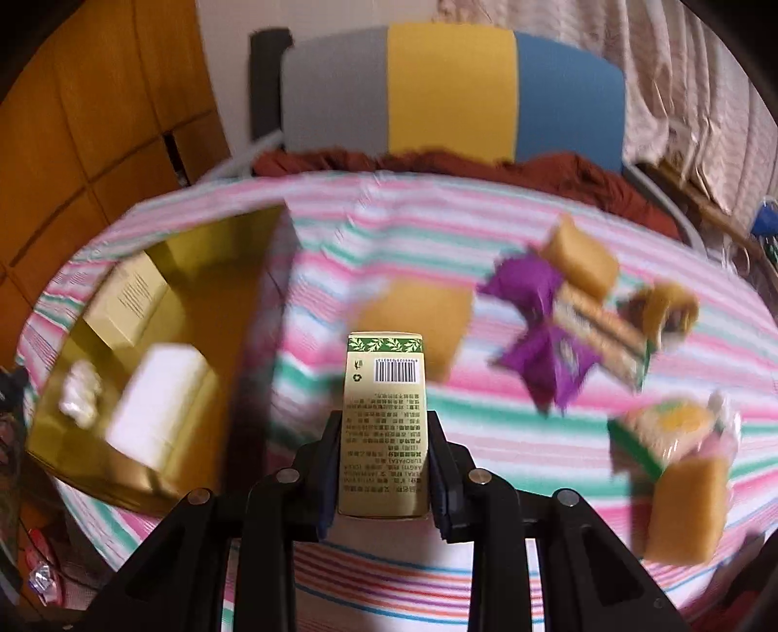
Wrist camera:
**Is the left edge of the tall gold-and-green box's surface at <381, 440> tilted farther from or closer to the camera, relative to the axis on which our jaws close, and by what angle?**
1 deg farther

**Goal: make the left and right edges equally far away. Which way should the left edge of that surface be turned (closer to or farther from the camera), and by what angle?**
0 deg

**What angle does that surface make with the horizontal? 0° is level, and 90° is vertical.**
4 deg

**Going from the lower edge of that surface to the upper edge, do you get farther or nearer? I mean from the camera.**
farther

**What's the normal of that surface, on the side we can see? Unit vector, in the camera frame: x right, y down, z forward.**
(0.01, -0.64, -0.77)

